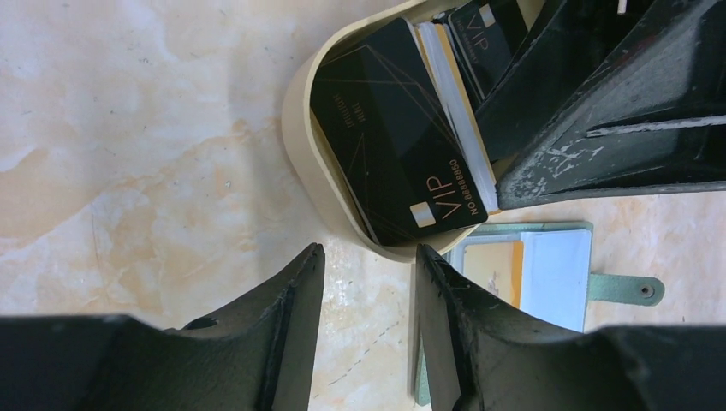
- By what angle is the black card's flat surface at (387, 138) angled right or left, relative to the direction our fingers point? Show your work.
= Normal (right, down, forward): x=-0.13, y=0.33, z=-0.94
Fingers: x=0.01, y=-0.76, z=0.65
Result: left by 8°
